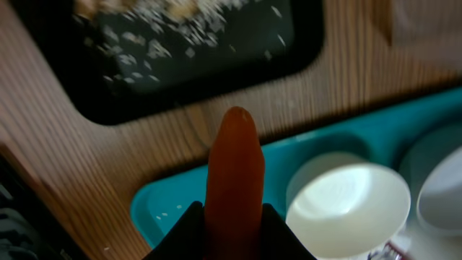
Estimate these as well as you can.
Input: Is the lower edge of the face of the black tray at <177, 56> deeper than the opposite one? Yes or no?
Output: Yes
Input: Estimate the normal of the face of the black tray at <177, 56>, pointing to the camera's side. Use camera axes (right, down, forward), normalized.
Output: (0.05, 0.46, -0.89)
